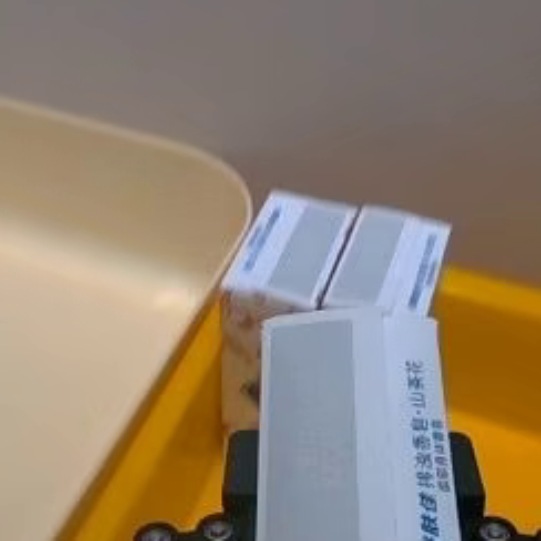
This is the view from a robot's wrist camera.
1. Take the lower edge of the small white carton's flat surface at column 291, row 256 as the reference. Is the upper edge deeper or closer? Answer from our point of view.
Deeper.
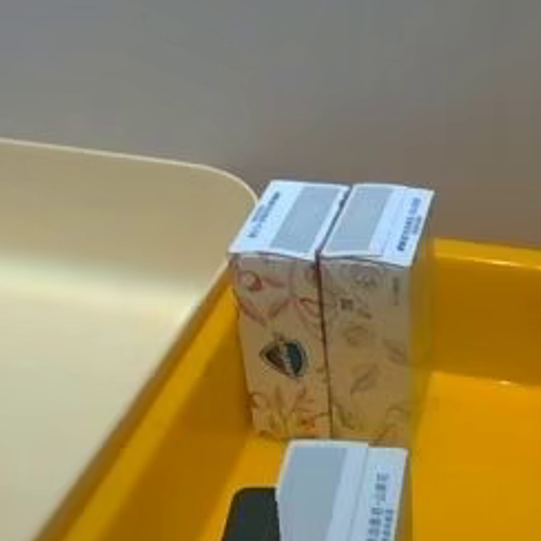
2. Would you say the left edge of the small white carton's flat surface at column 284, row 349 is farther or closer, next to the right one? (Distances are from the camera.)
Farther.
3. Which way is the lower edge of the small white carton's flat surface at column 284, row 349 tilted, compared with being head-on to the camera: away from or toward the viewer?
Away.
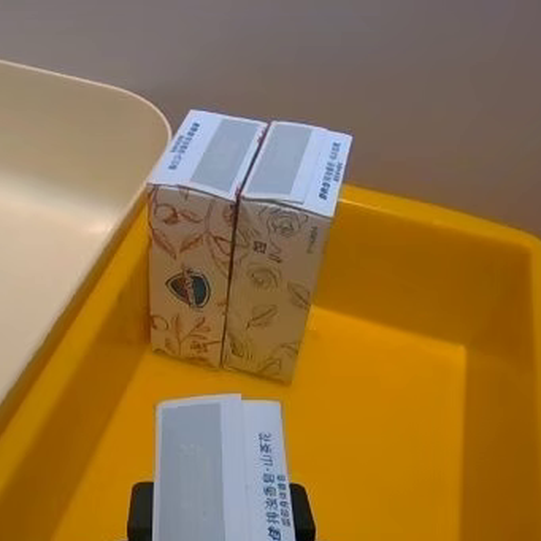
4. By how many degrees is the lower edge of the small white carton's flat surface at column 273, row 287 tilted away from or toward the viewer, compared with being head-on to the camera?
41 deg away.
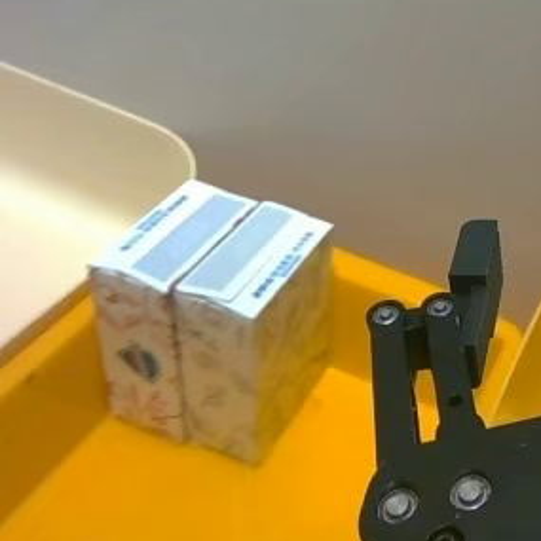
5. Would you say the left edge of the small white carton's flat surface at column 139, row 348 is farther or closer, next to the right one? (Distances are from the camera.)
Farther.
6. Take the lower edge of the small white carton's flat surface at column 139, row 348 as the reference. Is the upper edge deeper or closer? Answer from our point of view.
Closer.
